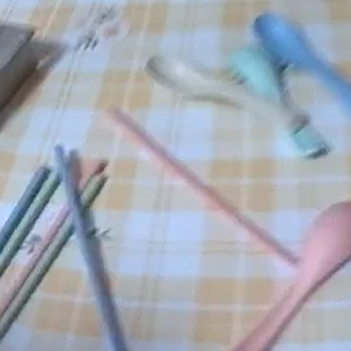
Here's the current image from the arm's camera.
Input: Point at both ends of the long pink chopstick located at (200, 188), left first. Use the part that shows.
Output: (107, 106) and (296, 265)
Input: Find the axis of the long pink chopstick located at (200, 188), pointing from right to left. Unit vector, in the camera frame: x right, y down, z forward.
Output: [-0.63, -0.57, 0.53]
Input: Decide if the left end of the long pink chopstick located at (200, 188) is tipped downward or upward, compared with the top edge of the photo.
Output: upward
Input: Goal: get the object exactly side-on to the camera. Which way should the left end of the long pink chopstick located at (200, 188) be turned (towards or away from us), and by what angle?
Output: turn it towards us by 31 degrees
